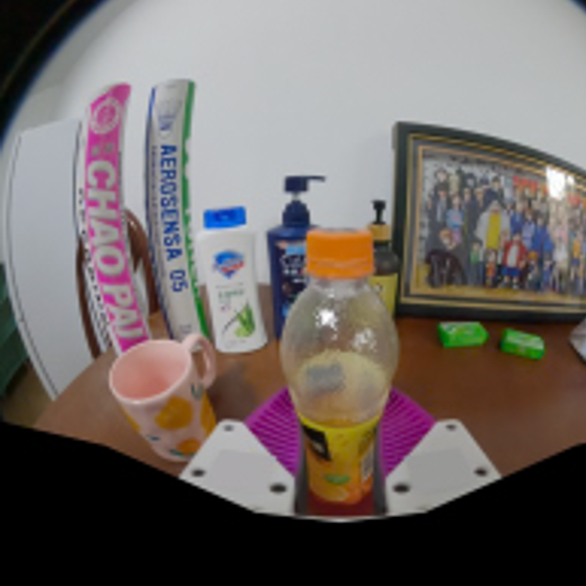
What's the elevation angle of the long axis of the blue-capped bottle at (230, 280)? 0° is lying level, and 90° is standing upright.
89 degrees
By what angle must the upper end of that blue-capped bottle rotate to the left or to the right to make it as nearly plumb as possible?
0 degrees
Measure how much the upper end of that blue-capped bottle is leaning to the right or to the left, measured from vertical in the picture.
8 degrees left
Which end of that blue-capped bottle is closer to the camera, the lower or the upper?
upper
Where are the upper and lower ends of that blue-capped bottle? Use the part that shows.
(223, 209) and (242, 350)
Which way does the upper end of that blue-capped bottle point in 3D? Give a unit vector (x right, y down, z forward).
[-0.05, -0.91, -0.40]
